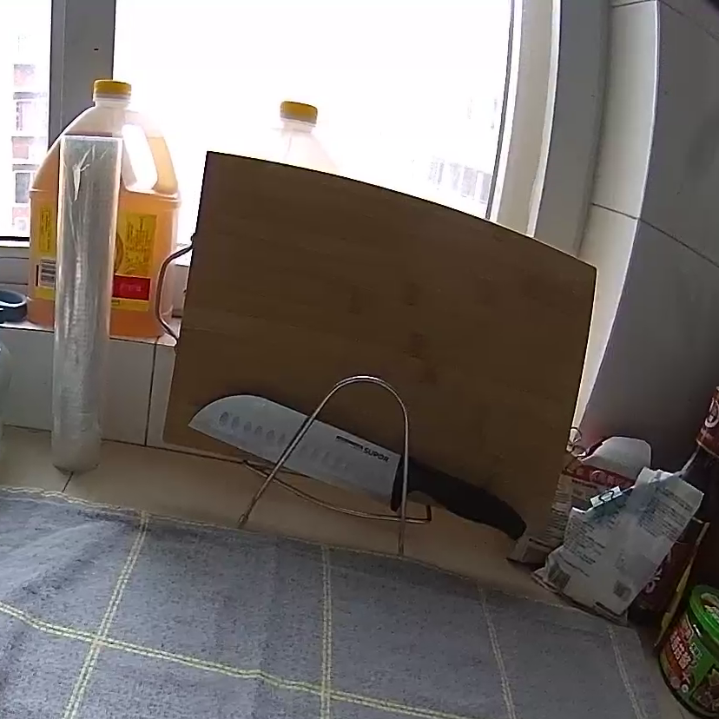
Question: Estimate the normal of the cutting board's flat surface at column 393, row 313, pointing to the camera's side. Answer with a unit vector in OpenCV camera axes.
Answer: (0.19, 0.00, -0.98)

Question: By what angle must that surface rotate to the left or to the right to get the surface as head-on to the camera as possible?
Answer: turn it 14° to the left

